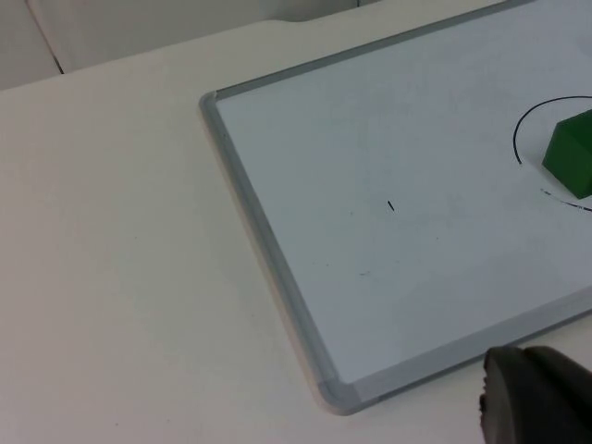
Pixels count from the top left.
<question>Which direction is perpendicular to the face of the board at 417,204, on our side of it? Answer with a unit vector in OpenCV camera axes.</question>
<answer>[-0.11, -0.65, -0.75]</answer>
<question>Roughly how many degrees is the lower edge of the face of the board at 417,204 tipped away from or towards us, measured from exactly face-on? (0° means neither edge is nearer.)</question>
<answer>42° towards us</answer>
